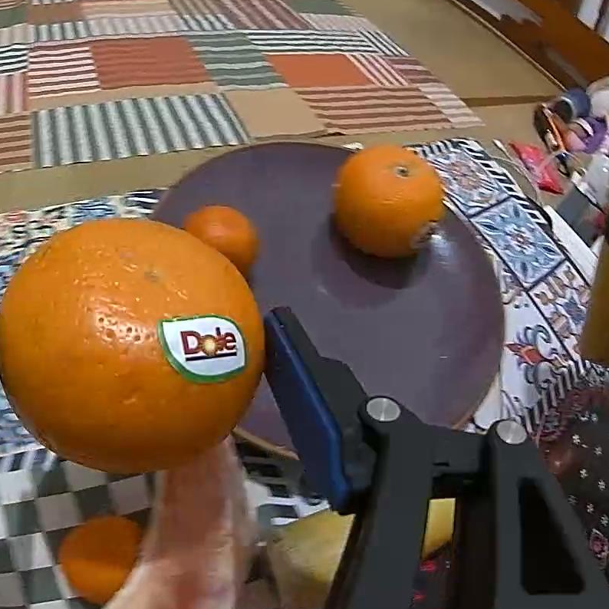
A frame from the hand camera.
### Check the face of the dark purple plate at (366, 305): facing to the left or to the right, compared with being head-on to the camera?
To the right

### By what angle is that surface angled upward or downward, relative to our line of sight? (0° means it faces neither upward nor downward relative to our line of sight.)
35° upward

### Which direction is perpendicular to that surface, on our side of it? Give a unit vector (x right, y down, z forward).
(0.25, -0.54, -0.80)

